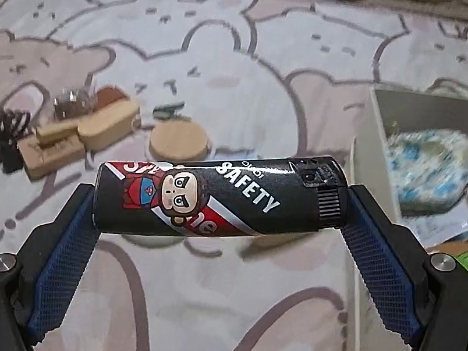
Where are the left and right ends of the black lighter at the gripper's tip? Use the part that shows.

<94, 199> and <347, 192>

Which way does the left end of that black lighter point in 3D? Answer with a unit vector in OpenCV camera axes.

x=-1.00, y=0.03, z=-0.02

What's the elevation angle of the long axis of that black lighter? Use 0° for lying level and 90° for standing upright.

3°.

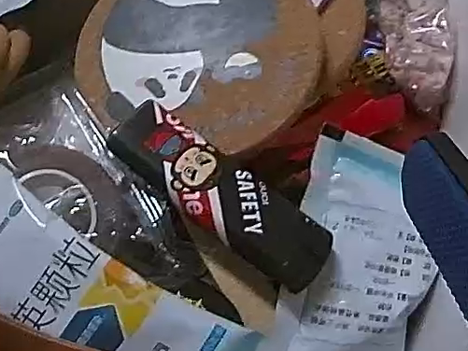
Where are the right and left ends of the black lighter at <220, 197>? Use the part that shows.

<318, 272> and <124, 117>

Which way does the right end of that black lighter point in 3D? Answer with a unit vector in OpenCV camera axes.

x=0.78, y=0.63, z=-0.07

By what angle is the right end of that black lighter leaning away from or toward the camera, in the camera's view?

4° toward the camera.

